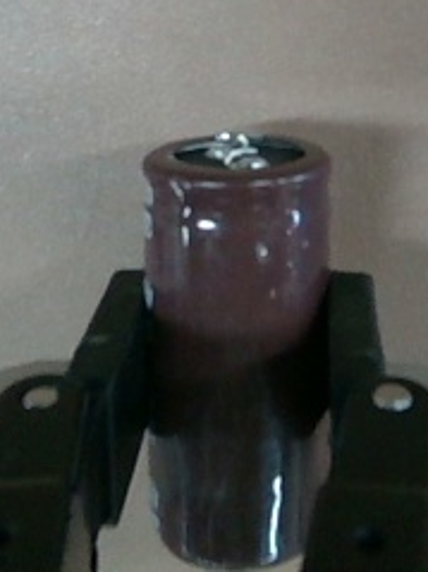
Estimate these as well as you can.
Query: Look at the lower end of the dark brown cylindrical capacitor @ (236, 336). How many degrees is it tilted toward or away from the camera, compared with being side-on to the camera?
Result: 24 deg away.
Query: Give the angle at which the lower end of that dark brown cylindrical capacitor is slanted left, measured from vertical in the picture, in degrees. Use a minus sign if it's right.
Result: 0
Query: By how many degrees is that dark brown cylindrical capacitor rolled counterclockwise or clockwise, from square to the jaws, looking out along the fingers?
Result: 2 deg clockwise.
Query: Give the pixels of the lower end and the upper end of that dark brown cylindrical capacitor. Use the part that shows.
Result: (235, 566) and (236, 135)
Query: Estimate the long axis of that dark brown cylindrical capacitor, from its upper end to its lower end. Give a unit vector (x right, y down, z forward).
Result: [0.01, 0.94, 0.34]
